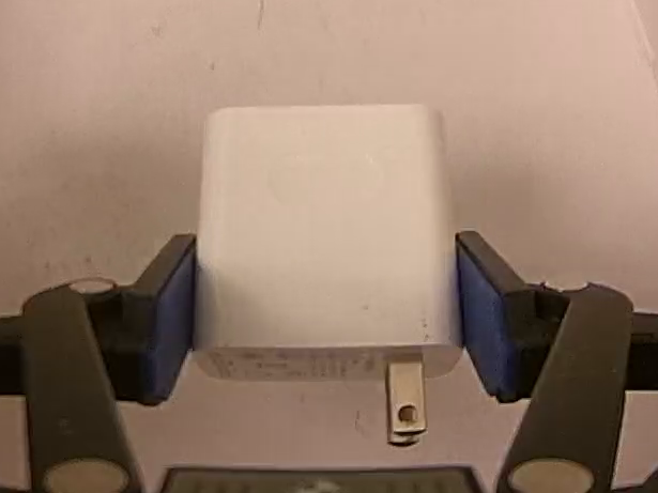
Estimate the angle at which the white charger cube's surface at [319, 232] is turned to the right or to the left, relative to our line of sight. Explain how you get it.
Normal (right, down, forward): x=-0.07, y=-0.30, z=-0.95
Result: left by 5 degrees

